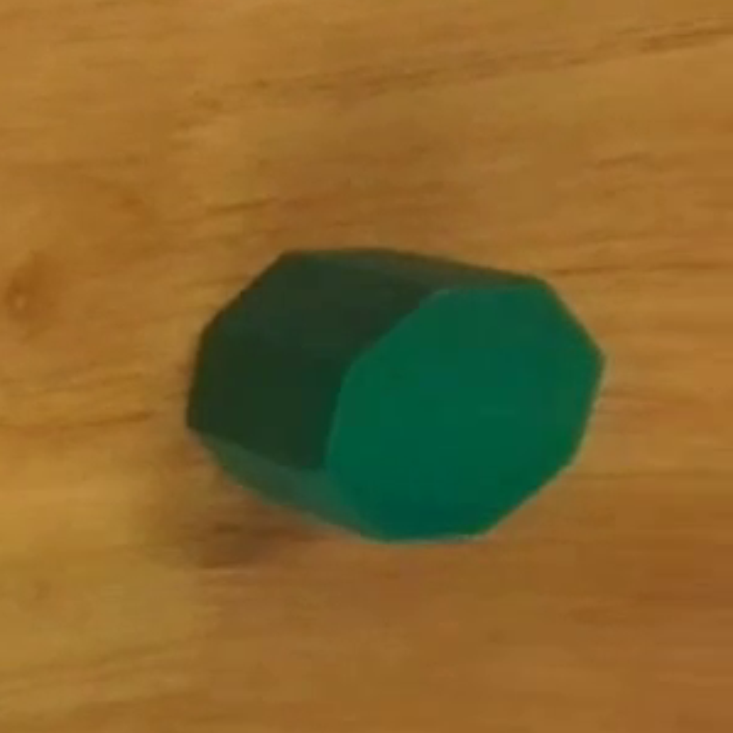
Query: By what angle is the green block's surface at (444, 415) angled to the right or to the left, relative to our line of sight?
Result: 32 degrees right.
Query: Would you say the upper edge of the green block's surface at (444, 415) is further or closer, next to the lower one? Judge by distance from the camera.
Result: Closer.
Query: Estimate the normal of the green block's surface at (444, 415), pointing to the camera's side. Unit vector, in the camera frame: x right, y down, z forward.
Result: x=0.49, y=0.25, z=-0.84
